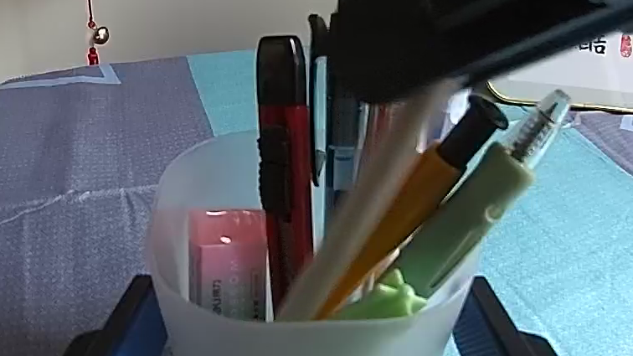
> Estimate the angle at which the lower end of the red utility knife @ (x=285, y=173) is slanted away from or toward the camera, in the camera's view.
Away from the camera by 5°
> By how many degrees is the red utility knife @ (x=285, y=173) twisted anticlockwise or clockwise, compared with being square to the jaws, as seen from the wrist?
Anticlockwise by 1°
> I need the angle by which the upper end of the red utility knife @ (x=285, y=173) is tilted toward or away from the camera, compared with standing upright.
Away from the camera by 30°
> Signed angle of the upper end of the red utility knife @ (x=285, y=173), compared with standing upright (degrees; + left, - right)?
3
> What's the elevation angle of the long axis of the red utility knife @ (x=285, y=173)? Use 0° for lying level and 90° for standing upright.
60°
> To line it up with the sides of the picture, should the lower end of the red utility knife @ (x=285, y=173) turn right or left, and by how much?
Turn it left by 1°
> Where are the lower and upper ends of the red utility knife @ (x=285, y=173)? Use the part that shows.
(x=289, y=309) and (x=284, y=36)
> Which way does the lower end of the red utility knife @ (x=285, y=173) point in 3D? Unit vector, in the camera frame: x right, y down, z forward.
(0.02, 1.00, 0.09)
